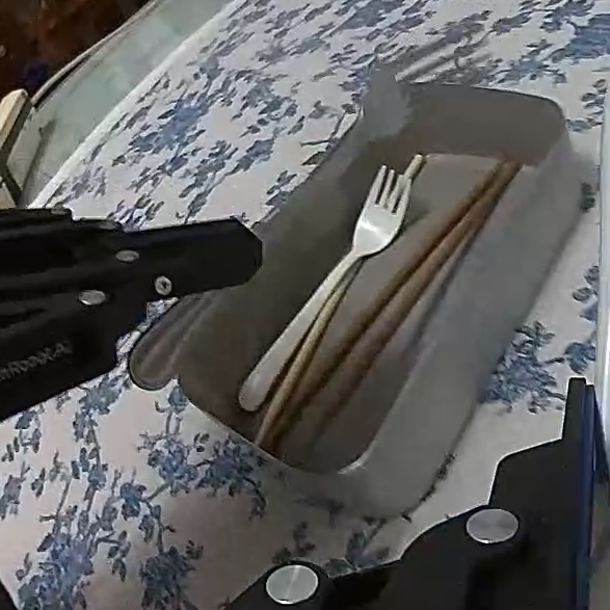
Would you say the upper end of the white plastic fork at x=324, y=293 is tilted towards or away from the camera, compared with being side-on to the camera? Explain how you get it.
Ends: upper x=412, y=181; lower x=242, y=408
Axis, lower to upper (right, down, forward): x=0.61, y=-0.78, z=0.17
Result: away from the camera
